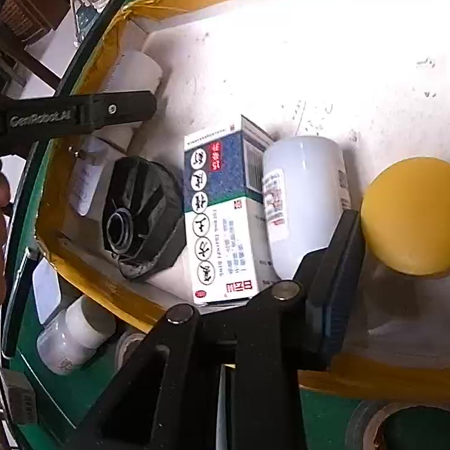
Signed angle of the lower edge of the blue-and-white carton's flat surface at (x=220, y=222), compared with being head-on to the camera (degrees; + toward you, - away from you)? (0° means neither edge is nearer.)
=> 13
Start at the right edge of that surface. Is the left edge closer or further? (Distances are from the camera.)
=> Further.
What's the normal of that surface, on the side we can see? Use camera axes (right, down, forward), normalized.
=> [-0.59, -0.18, -0.79]
